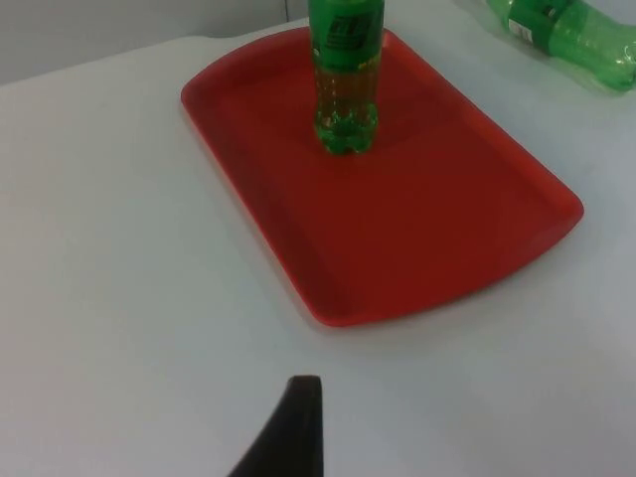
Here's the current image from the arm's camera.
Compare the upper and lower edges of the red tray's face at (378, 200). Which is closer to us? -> Lower
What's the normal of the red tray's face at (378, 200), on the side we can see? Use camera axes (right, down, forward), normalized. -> x=-0.02, y=-0.66, z=-0.75
